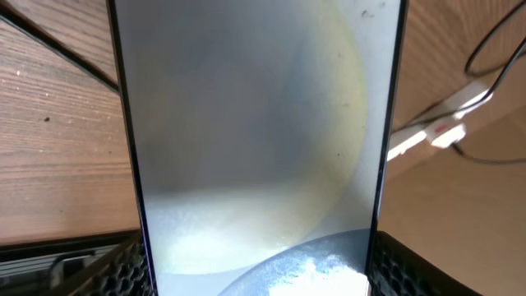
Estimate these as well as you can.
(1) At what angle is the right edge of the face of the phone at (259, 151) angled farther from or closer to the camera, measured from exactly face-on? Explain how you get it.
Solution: Normal (right, down, forward): [0.07, 0.34, -0.94]
Result: 4° farther from the camera.
